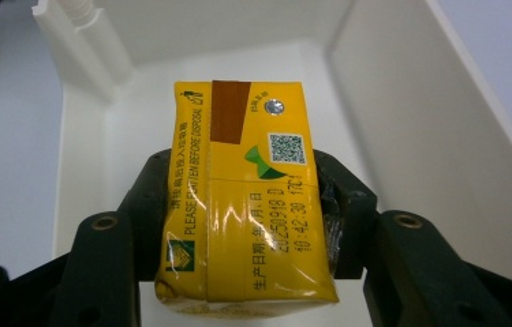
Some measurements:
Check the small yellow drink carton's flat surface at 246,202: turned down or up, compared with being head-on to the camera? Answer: up
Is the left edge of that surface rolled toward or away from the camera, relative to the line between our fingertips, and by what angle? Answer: 1° away from the camera
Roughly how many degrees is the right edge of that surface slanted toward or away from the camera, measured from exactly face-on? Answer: 5° away from the camera
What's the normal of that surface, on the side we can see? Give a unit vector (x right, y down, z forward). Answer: x=0.10, y=-0.43, z=-0.90
